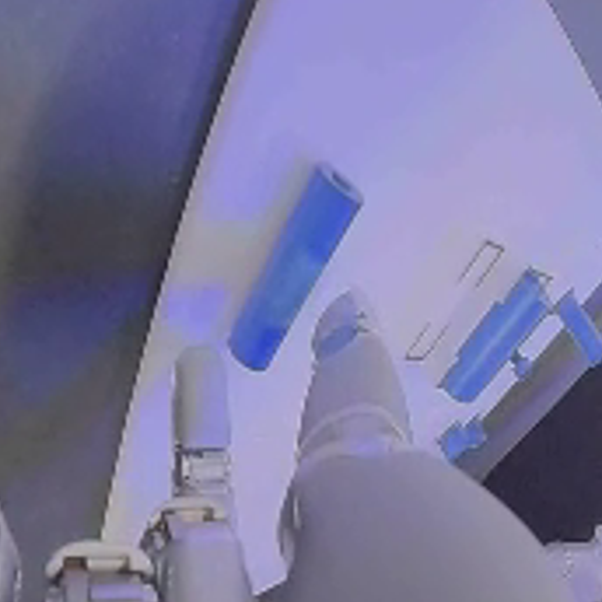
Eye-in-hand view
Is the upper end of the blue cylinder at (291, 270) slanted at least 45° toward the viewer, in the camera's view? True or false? false
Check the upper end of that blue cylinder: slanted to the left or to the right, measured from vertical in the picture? right
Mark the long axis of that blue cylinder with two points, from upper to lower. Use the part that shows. (344, 178) and (241, 362)
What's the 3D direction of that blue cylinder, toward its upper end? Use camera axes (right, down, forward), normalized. (0.54, -0.74, -0.39)
